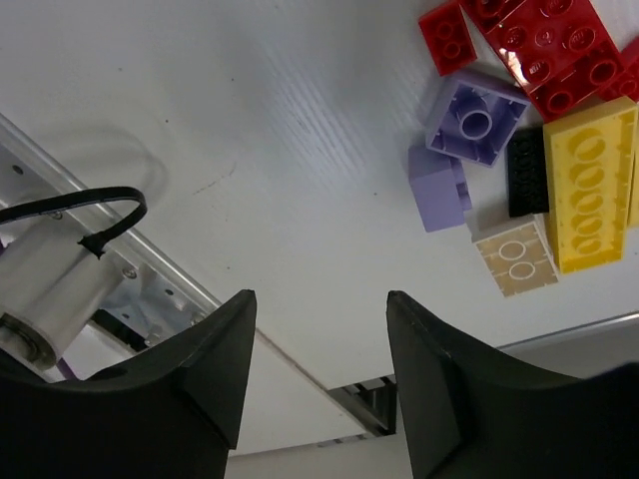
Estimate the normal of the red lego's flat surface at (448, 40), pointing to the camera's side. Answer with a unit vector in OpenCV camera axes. (-0.21, 0.61, -0.76)
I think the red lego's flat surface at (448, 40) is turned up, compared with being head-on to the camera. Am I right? No.
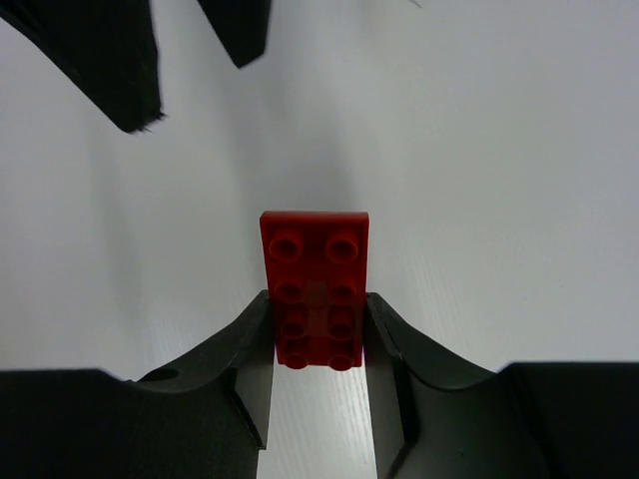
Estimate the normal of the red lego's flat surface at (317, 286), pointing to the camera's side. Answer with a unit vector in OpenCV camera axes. (-0.04, 0.52, -0.85)
